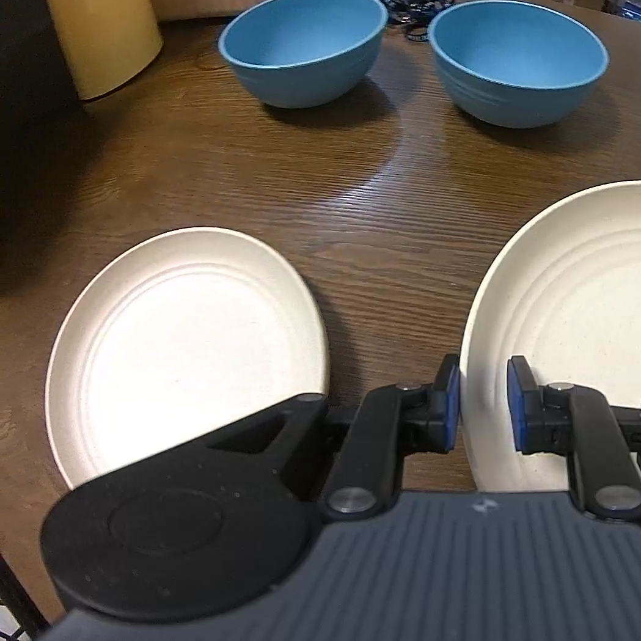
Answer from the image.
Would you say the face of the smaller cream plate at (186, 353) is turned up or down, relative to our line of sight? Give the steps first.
Normal (right, down, forward): (-0.19, -0.39, -0.90)
Result: Up.
